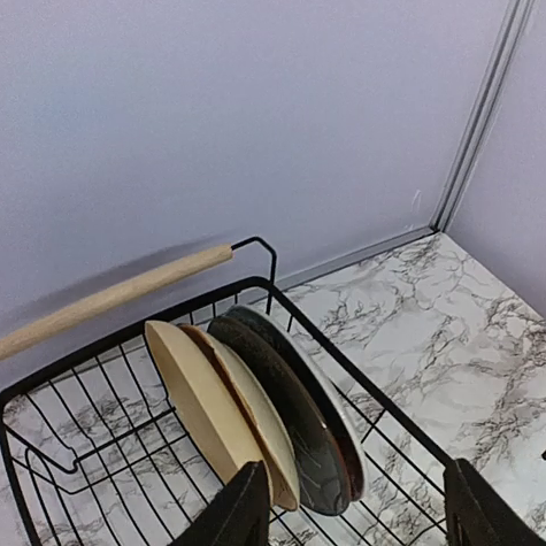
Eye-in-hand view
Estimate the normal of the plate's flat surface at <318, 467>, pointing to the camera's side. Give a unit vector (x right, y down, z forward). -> x=-0.67, y=0.33, z=-0.67
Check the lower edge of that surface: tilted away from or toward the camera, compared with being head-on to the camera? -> Away from the camera
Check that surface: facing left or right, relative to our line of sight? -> Left
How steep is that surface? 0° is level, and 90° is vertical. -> 79°
